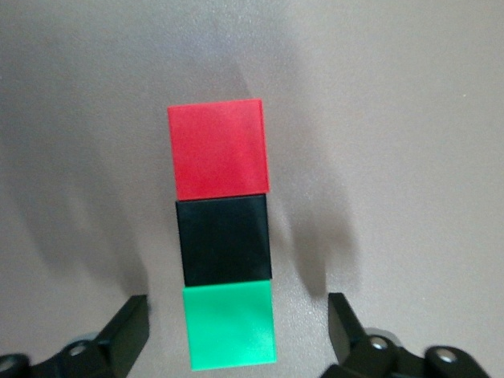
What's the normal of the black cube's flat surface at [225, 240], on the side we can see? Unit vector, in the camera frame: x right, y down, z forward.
(0.02, 0.14, -0.99)

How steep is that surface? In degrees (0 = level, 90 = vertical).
2°

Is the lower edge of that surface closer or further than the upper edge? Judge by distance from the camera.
further

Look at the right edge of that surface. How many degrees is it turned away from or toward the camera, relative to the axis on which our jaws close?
2° away

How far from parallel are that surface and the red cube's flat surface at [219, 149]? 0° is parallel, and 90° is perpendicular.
2°

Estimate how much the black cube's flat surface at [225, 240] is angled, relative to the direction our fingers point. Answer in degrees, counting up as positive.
-1

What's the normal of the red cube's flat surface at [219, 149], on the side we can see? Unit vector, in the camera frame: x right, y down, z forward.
(0.03, 0.11, -0.99)

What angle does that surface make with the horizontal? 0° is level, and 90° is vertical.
1°

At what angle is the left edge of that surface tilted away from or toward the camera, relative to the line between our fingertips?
3° toward

